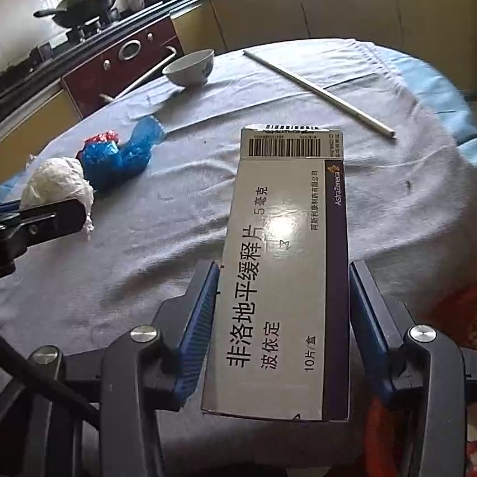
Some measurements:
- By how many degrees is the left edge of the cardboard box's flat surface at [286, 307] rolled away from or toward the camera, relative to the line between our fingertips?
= 2 degrees away
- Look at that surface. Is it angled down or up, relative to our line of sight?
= Up
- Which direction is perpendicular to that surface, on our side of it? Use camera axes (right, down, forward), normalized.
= [-0.12, -0.49, -0.86]
